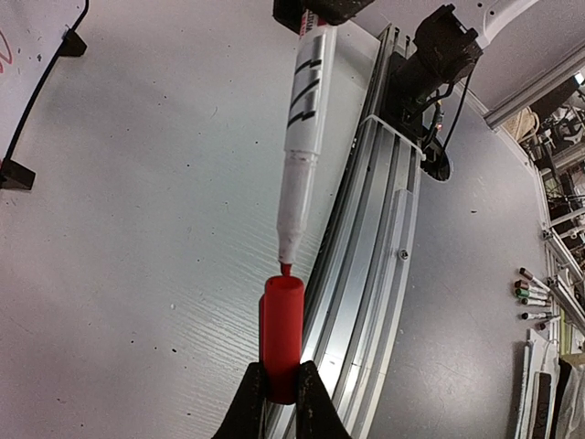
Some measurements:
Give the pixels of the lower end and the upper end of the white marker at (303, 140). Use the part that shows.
(286, 267) and (320, 12)
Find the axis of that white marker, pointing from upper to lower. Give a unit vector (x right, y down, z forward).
x=-0.14, y=0.98, z=0.14
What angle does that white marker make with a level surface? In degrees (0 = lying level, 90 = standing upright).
32 deg
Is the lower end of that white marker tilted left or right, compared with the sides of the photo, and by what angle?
8 deg left
